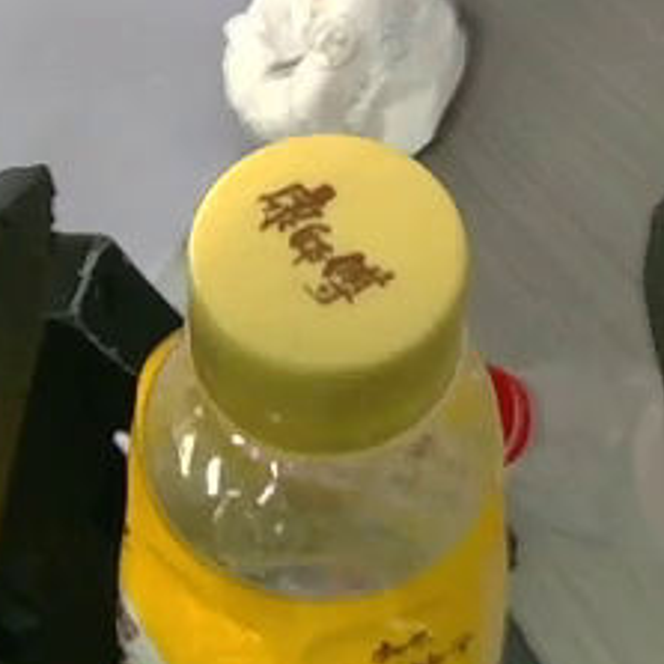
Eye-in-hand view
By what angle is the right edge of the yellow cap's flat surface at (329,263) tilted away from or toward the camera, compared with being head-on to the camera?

away by 3 degrees

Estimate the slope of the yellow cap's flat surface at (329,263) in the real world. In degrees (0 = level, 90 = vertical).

51 degrees

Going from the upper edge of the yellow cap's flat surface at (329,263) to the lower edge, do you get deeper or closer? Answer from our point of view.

closer

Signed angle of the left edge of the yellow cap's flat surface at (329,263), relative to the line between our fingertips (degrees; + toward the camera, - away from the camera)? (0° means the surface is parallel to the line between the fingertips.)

4

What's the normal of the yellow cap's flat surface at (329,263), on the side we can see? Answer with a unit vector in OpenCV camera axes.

x=0.04, y=-0.31, z=-0.95

